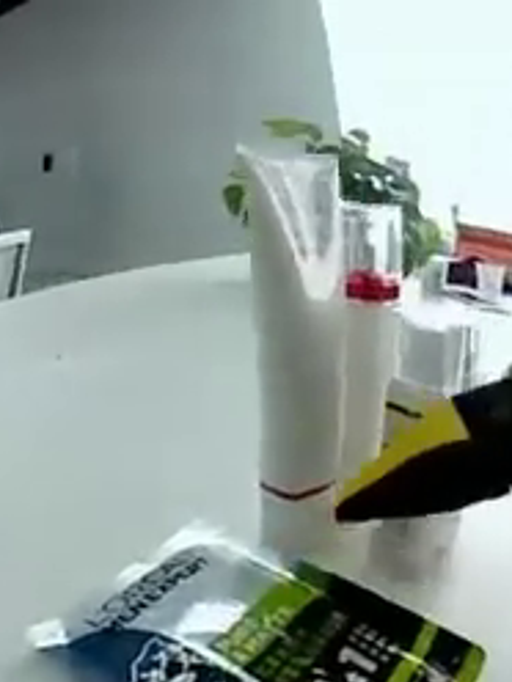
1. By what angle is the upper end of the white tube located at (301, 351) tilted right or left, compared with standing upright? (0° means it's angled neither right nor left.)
0 degrees
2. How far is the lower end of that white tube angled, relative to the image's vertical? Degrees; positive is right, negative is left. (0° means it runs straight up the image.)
1
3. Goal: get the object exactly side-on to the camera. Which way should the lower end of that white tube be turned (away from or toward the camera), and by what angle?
turn it toward the camera by 14 degrees
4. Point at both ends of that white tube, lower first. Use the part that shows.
(293, 557) and (290, 150)
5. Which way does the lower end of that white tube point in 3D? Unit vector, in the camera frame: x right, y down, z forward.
x=0.01, y=0.98, z=0.21
